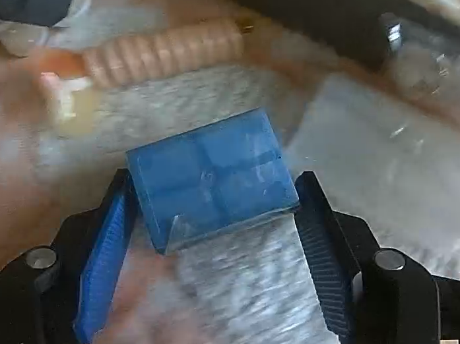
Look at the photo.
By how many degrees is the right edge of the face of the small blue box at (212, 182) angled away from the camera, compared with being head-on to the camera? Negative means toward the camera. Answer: -4
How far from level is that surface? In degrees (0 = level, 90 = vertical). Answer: 12 degrees
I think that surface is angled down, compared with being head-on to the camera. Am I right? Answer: no
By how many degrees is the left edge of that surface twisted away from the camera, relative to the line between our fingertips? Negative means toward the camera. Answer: 4
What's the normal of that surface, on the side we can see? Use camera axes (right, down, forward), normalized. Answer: (-0.03, -0.20, -0.98)
